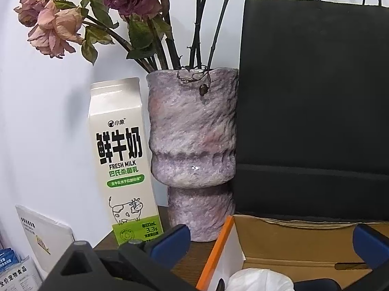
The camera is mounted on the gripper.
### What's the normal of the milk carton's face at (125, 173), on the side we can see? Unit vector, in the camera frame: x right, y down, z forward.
[0.23, 0.22, -0.95]

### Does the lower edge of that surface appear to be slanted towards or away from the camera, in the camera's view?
Away from the camera

